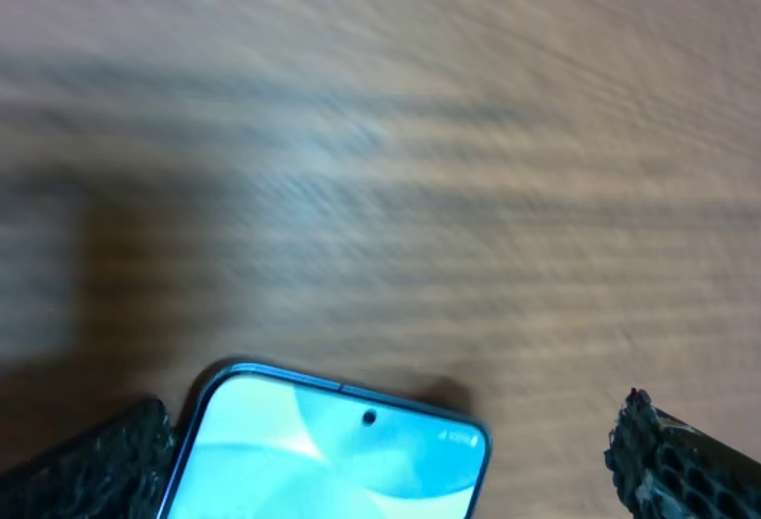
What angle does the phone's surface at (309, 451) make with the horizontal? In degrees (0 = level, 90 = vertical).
1°
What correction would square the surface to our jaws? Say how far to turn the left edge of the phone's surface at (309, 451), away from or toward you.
turn it away from me by 24°
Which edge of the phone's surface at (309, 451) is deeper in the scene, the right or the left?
the right edge
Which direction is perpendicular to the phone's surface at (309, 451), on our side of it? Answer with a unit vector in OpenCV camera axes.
[0.37, 0.05, -0.93]
